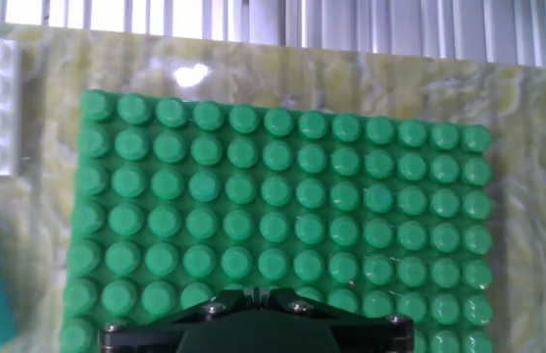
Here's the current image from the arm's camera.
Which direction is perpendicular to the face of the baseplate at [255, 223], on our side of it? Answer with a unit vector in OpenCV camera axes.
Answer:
[0.19, -0.10, -0.98]
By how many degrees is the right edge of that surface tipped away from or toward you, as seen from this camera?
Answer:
Away by 8°
